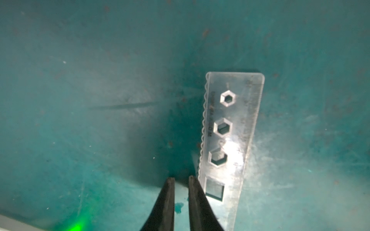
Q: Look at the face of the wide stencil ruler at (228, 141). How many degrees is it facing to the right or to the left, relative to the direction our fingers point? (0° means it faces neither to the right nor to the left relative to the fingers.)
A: To the left by 3°.
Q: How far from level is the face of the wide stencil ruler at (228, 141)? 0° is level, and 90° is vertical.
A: 1°.
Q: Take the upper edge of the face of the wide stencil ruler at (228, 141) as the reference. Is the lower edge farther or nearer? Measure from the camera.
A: Farther.
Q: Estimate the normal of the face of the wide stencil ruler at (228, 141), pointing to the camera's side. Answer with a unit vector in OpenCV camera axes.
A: x=-0.04, y=0.35, z=-0.94
